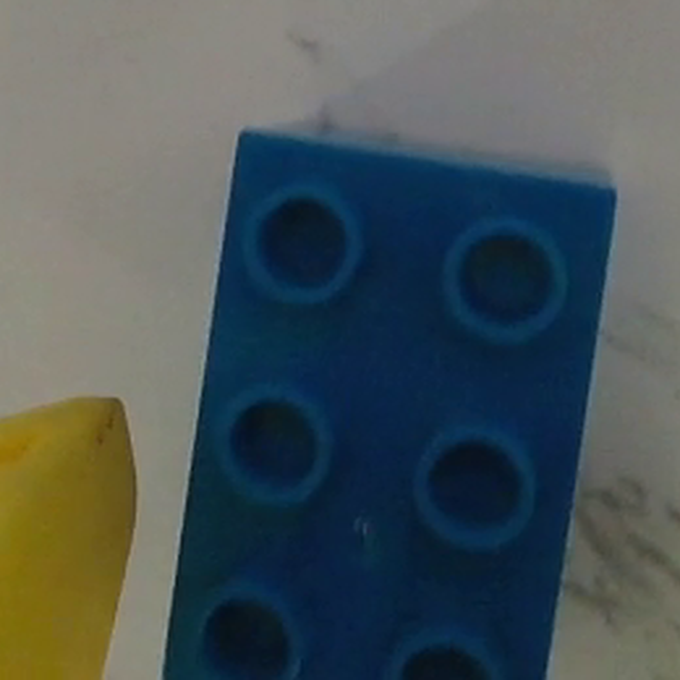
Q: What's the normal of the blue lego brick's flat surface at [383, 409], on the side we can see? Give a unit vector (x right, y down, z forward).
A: (-0.15, 0.24, -0.96)
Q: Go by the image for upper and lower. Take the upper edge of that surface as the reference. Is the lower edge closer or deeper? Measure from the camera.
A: Deeper
